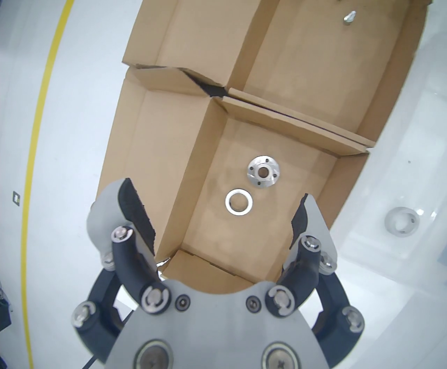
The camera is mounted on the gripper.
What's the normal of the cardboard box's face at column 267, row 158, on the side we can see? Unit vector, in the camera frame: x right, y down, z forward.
(-0.18, 0.12, -0.98)
